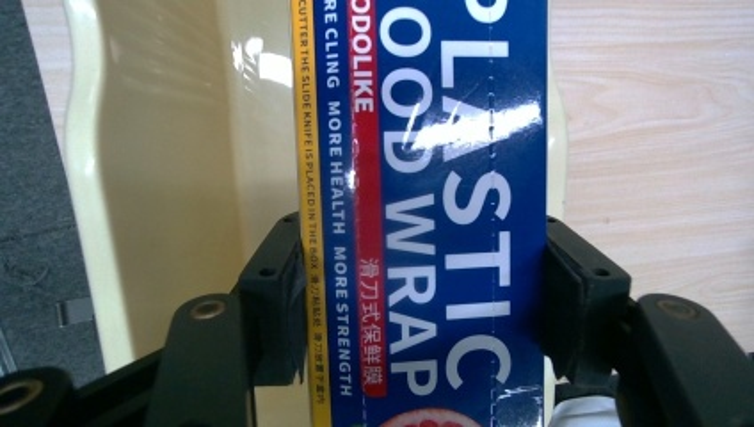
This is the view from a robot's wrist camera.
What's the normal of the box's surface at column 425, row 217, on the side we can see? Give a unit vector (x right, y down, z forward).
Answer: (0.07, 0.07, -1.00)
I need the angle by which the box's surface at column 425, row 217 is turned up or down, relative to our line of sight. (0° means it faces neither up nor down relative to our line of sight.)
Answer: Down by 5 degrees
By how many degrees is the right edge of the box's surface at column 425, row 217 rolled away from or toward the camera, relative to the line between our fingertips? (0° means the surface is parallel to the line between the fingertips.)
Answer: Away by 4 degrees
